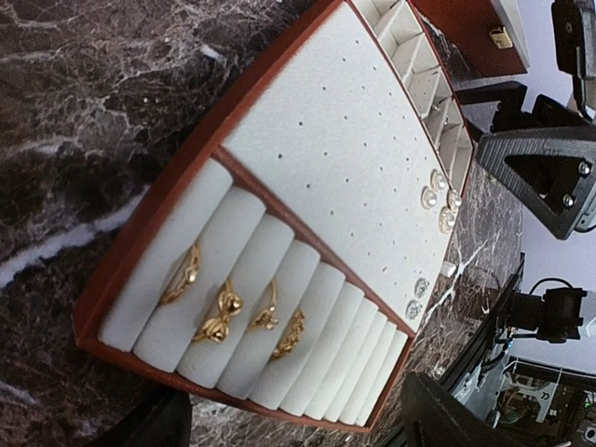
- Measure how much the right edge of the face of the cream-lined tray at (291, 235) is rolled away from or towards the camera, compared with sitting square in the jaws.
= away from the camera by 41°
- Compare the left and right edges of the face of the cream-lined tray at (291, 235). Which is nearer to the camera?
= the left edge
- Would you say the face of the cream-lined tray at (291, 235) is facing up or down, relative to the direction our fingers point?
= up
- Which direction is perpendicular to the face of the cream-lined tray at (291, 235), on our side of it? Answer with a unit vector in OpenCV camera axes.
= x=0.66, y=0.08, z=-0.75
